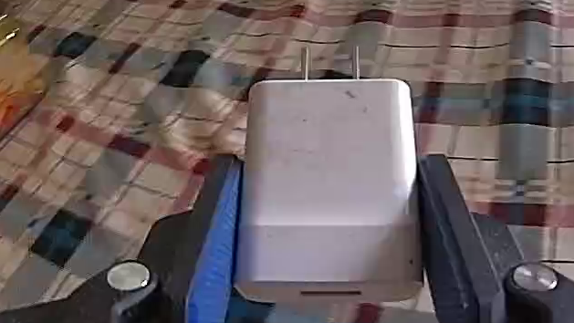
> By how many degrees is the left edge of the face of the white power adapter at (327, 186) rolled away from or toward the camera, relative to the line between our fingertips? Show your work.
Normal (right, down, forward): (-0.05, -0.43, -0.90)
Line between the fingertips: (1.00, 0.01, -0.07)
Result: 0°
